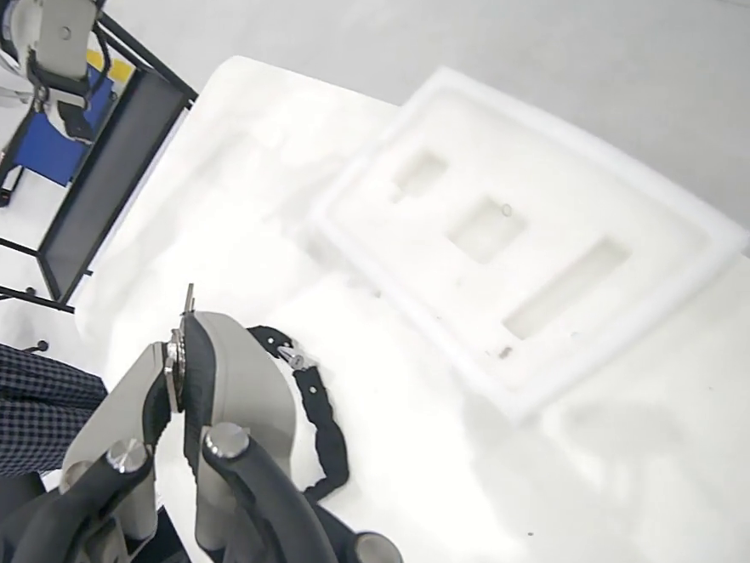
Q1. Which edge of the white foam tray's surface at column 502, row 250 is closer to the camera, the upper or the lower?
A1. the lower edge

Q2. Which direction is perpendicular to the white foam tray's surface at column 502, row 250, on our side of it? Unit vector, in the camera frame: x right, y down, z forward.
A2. [-0.34, -0.30, -0.89]

